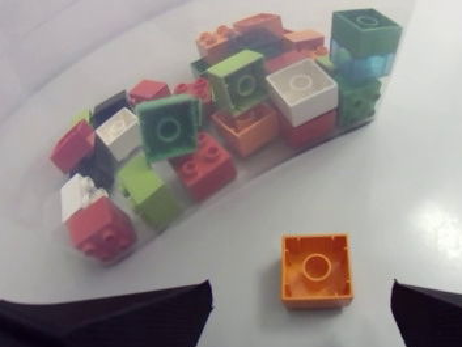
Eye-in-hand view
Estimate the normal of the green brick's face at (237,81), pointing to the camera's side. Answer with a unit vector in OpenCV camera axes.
[0.43, 0.71, -0.55]
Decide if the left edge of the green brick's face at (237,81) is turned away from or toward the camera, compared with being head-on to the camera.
toward the camera
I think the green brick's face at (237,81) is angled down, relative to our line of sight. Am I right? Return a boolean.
true
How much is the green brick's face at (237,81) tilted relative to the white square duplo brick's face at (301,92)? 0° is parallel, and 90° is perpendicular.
2 degrees
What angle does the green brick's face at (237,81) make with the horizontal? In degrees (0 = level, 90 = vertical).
83 degrees
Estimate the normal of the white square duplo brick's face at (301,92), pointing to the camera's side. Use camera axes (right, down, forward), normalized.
[0.43, 0.69, -0.58]
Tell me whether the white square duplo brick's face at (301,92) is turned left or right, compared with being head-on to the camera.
right
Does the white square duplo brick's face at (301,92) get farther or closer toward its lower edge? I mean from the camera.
farther
